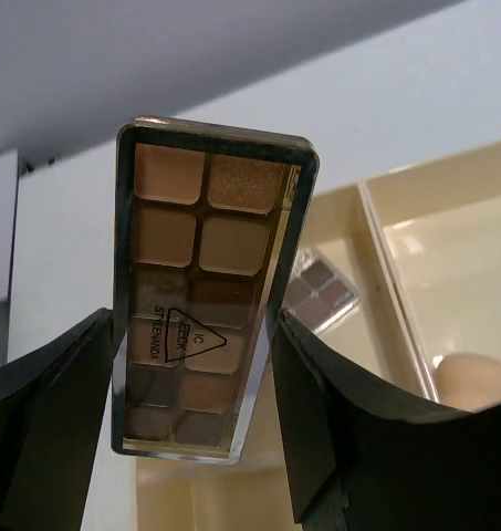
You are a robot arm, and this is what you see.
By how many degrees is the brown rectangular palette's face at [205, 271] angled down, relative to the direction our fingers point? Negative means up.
-20
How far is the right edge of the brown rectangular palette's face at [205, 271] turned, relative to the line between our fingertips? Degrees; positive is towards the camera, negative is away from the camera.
2
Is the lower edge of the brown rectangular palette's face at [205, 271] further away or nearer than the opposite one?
further away
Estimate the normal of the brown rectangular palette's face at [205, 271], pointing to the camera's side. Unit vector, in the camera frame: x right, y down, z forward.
[0.03, 0.50, -0.87]
